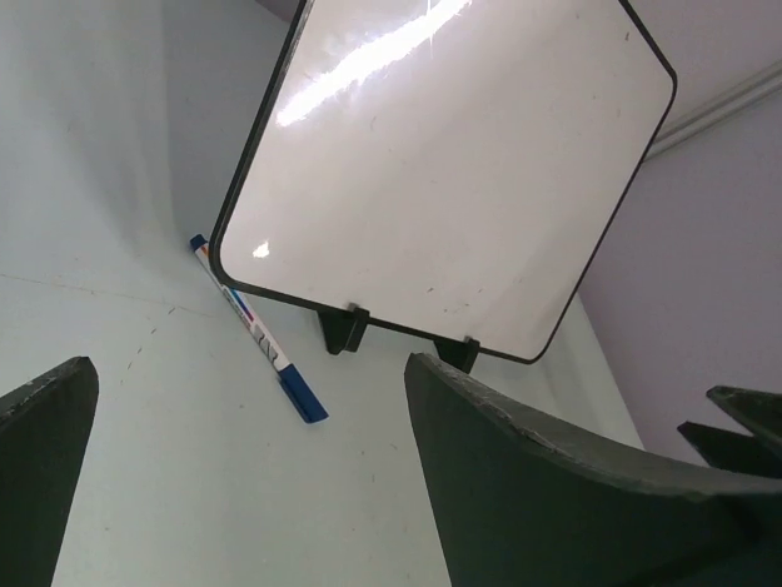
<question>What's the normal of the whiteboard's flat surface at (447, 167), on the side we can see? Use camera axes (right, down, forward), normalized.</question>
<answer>x=0.68, y=0.35, z=-0.64</answer>
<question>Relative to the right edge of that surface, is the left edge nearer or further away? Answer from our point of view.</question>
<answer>Nearer.</answer>
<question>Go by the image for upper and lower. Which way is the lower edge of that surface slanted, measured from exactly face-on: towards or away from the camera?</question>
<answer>Away from the camera.</answer>
